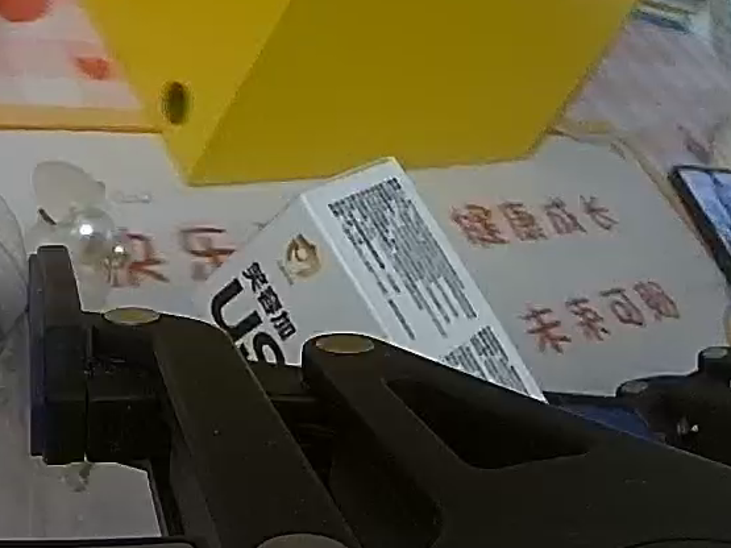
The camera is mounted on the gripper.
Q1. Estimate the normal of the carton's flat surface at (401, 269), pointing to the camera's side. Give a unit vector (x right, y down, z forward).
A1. (0.61, -0.44, -0.66)

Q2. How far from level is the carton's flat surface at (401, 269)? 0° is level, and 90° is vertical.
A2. 13 degrees.

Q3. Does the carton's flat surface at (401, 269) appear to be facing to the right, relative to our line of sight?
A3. Yes.

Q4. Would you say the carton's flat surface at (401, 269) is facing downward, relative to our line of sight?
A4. No.

